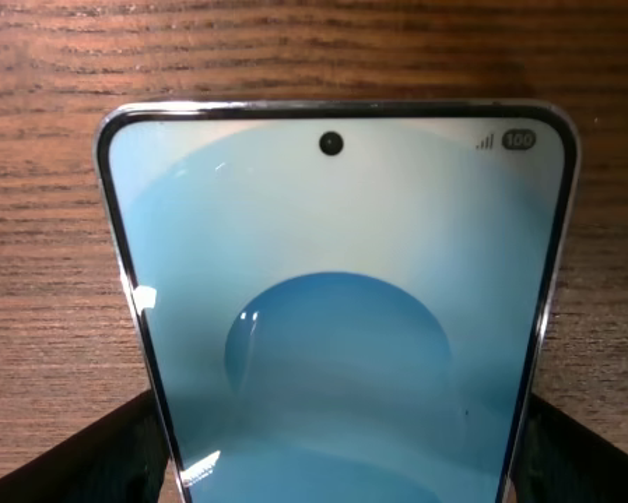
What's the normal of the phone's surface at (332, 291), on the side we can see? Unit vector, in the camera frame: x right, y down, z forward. [-0.08, 0.36, -0.93]
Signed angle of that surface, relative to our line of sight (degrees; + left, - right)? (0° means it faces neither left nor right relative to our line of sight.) 2
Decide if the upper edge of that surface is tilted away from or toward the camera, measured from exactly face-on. toward
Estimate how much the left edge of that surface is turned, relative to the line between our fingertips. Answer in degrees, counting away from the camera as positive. 0
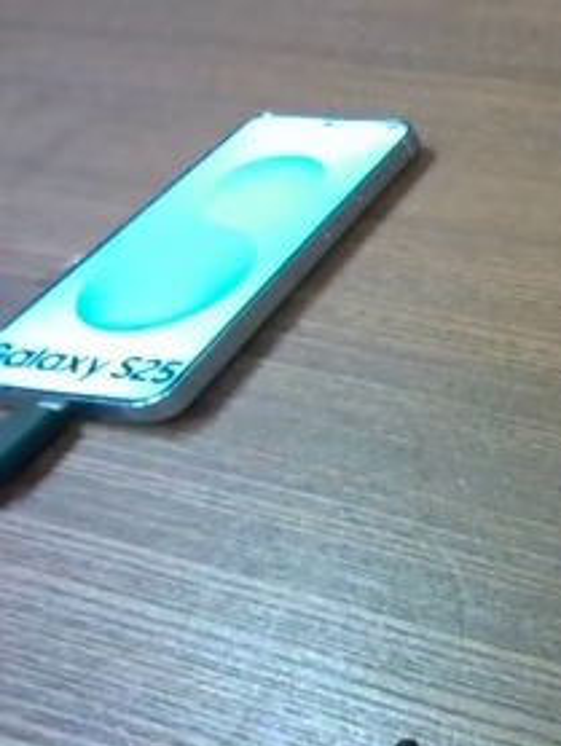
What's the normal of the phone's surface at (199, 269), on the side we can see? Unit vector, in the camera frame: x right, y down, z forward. [-0.43, -0.71, -0.56]
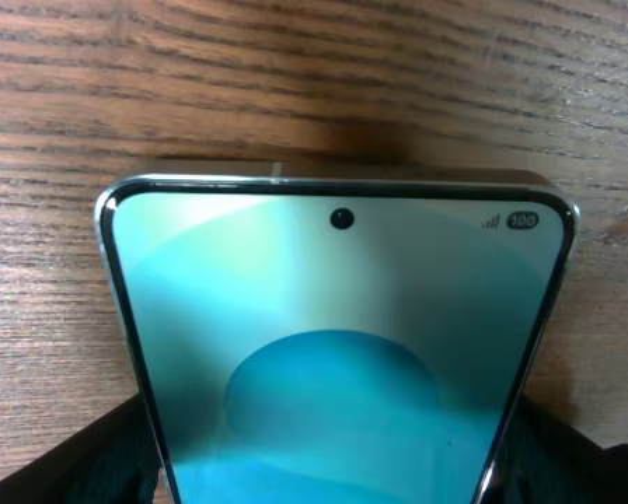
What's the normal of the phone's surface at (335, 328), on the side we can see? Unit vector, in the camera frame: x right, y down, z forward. [0.01, 0.49, -0.87]
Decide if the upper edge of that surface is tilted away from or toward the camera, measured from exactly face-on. toward
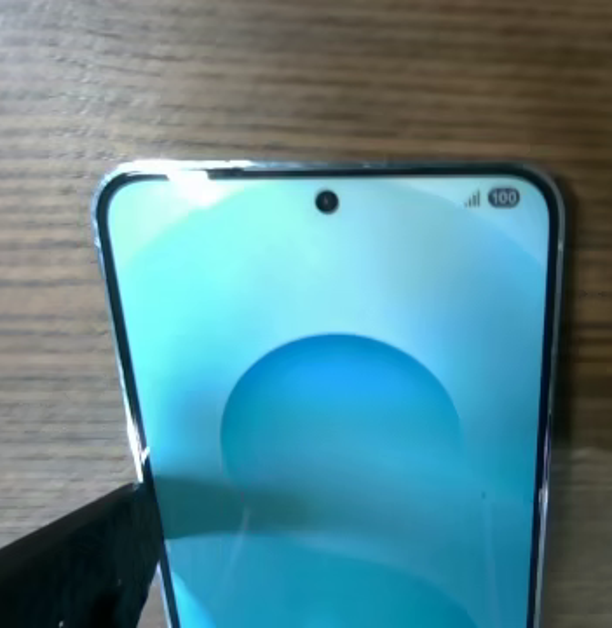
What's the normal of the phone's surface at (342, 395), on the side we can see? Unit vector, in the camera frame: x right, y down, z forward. [-0.16, 0.26, -0.95]
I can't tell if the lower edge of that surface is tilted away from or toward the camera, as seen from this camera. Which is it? away
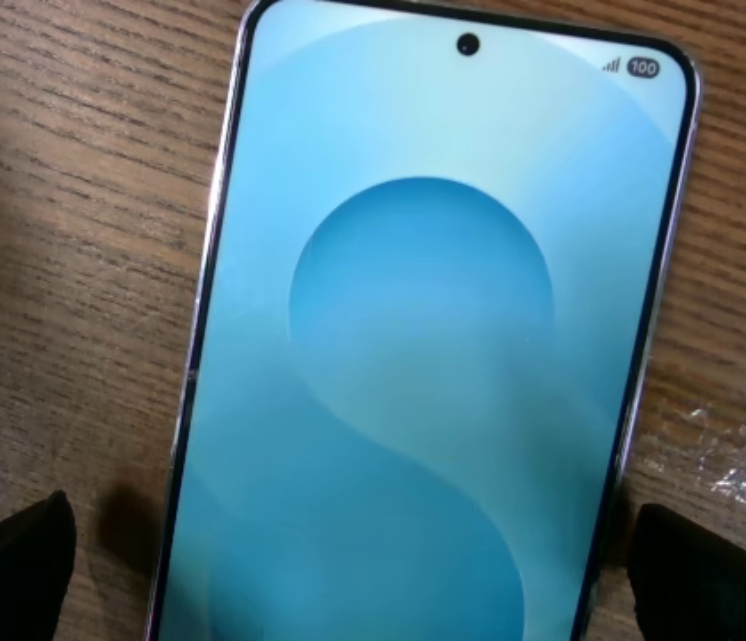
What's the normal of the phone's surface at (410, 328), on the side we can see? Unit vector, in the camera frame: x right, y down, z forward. [-0.07, 0.06, -1.00]
